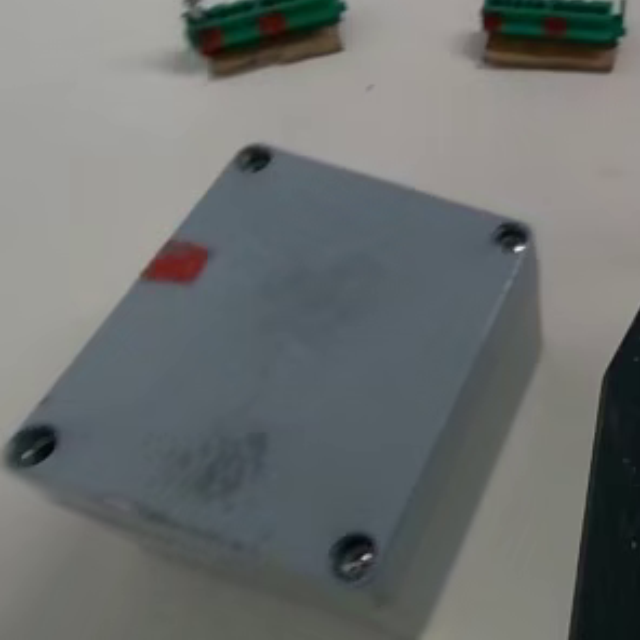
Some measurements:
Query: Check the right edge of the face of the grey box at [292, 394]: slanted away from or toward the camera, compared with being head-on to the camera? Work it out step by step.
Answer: Normal (right, down, forward): (-0.25, -0.48, -0.84)
Result: Toward.
